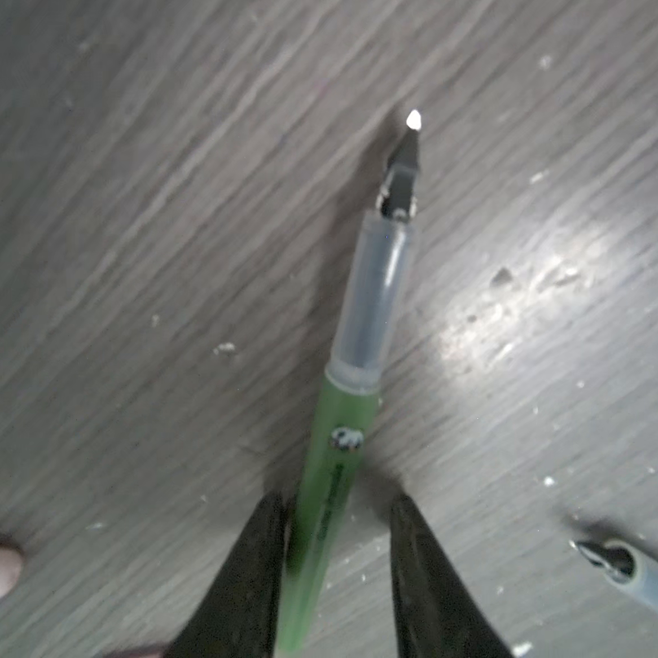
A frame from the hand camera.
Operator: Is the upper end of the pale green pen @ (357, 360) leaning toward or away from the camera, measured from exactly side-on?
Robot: toward the camera
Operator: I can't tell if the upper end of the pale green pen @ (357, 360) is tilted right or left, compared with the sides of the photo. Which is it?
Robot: right
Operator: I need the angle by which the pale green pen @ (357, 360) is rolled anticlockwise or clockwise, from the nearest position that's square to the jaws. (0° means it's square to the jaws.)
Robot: 13 degrees clockwise
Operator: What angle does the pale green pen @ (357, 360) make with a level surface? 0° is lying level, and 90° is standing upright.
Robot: 2 degrees
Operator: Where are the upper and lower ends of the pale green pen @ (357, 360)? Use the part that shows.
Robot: (422, 111) and (281, 650)
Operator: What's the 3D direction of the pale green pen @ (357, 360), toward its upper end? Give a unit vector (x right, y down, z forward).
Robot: x=0.22, y=-0.90, z=-0.37
